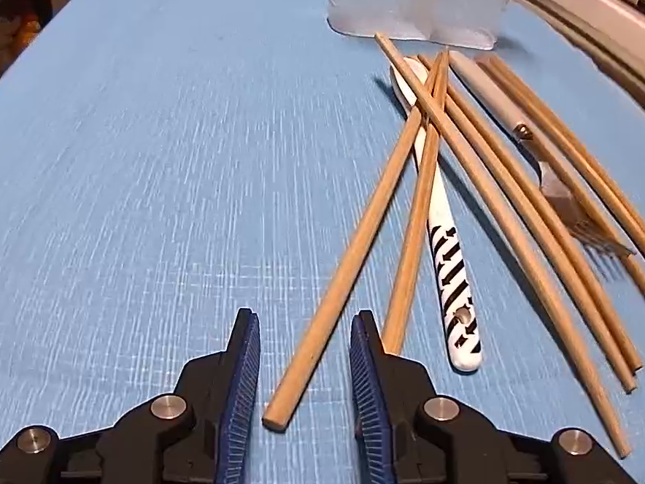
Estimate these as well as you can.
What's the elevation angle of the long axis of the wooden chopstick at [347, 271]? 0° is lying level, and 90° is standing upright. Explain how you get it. Ends: upper [419, 109]; lower [270, 429]
Axis, lower to upper (right, down, forward): [0.37, -0.67, 0.64]
Up: [0.11, -0.67, -0.73]
Result: 1°
